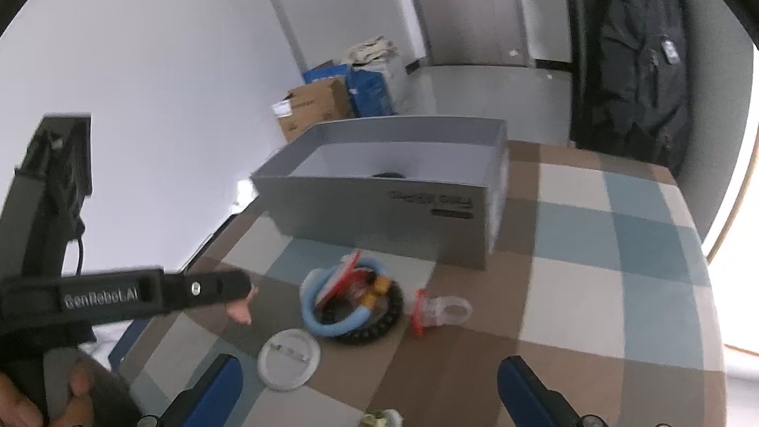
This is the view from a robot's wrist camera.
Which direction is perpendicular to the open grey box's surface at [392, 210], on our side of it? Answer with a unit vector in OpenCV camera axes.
x=-0.42, y=0.62, z=-0.66
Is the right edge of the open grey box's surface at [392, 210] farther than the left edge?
No
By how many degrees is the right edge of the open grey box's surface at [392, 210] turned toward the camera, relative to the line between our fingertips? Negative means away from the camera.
26
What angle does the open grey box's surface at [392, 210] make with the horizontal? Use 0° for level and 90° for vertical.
89°
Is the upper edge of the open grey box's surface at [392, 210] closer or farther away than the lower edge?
Closer
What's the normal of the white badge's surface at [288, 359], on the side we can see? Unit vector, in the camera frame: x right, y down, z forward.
x=-0.25, y=-0.74, z=-0.63
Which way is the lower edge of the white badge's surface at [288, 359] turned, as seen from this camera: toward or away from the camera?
Toward
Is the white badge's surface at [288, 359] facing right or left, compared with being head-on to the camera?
Left
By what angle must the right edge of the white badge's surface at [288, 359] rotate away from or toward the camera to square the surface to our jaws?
Turn it 16° away from the camera
